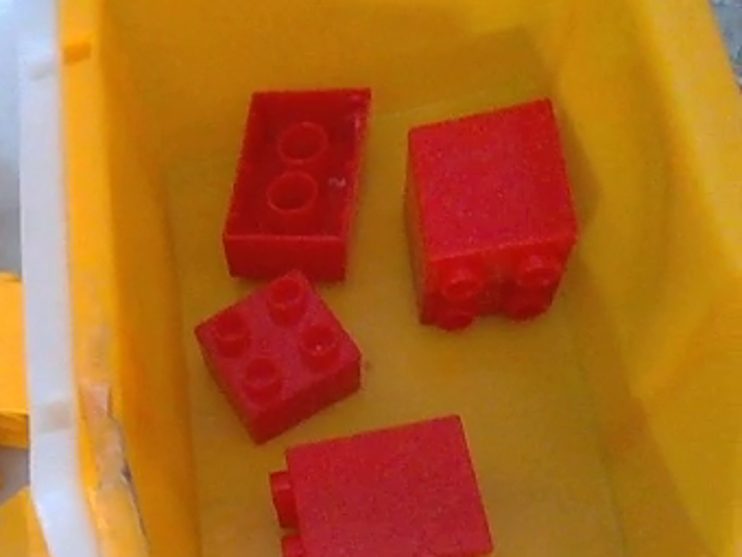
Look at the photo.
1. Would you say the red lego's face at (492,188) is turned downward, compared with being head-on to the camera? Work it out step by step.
Normal (right, down, forward): (-0.03, -0.50, -0.86)
Result: nope
